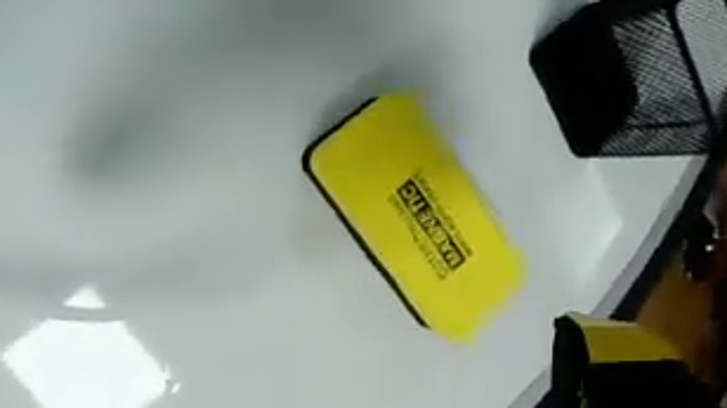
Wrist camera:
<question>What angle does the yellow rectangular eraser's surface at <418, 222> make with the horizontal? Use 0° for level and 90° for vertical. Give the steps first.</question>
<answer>Normal (right, down, forward): (0.32, 0.06, -0.94)
Up: (0.38, 0.08, -0.92)
Result: 4°</answer>
